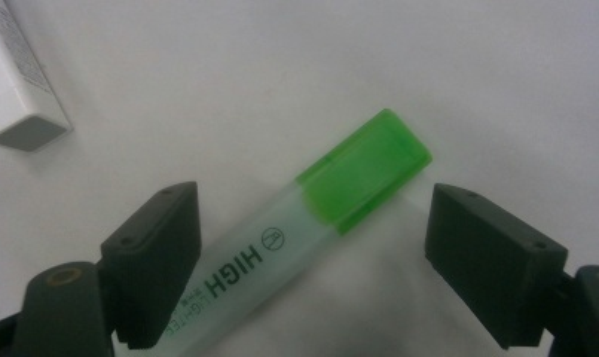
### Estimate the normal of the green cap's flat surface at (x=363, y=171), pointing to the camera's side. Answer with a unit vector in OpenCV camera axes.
(0.02, -0.17, -0.99)

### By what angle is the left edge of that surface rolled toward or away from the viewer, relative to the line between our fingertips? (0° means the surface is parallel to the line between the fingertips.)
away by 2°

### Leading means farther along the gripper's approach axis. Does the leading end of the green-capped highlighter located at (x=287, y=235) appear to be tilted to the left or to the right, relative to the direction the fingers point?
right

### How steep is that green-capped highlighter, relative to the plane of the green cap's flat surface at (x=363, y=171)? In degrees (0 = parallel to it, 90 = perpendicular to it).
1°

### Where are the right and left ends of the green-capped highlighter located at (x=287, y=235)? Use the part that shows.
(x=409, y=130) and (x=152, y=351)

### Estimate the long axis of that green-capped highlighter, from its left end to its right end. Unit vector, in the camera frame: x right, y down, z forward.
(0.76, -0.64, 0.11)

